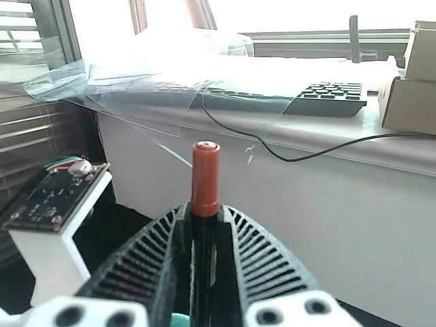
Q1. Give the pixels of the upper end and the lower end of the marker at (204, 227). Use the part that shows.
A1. (206, 141) and (202, 326)

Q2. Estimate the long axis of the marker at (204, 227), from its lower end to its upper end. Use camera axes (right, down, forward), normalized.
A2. x=0.03, y=-0.96, z=-0.26

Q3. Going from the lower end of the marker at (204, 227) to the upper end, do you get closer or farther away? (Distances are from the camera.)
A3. closer

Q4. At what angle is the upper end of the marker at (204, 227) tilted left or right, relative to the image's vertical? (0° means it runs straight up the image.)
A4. right by 1°

